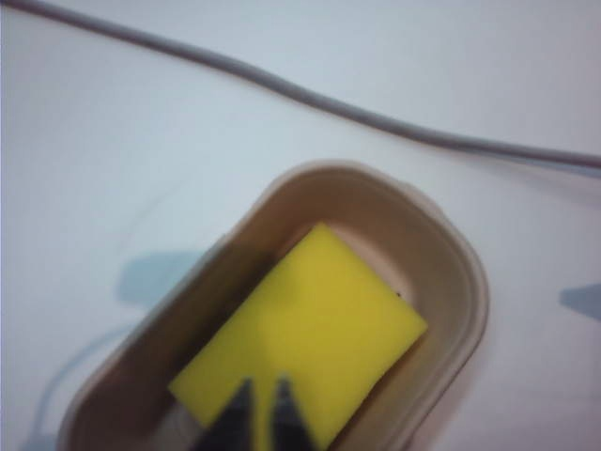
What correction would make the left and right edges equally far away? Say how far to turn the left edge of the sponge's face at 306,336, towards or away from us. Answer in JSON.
{"turn": "away", "degrees": 3}
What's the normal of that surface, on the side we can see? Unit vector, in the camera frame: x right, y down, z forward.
x=0.05, y=-0.22, z=-0.97
